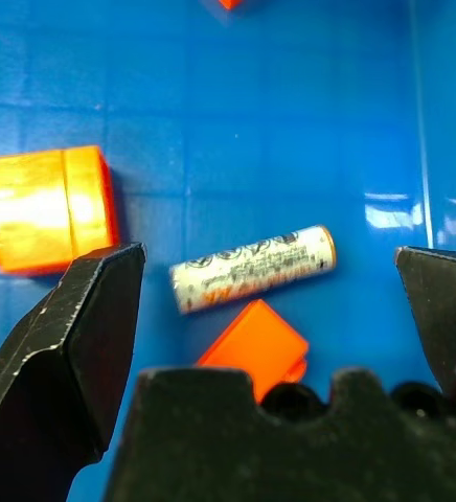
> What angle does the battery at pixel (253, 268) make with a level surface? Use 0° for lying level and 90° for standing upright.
2°
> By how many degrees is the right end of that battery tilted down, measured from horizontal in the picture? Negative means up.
-17
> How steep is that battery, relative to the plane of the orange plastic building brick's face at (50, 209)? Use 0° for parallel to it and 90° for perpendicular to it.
1°
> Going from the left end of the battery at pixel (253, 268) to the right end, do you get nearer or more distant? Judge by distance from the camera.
More distant
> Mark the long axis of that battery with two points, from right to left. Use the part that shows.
(333, 242) and (174, 292)
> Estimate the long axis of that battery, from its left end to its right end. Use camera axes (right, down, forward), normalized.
x=0.94, y=-0.28, z=0.16
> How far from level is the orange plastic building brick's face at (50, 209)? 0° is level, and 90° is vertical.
3°
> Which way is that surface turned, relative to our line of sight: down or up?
Up
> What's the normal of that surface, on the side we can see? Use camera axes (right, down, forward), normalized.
x=0.10, y=-0.19, z=-0.98
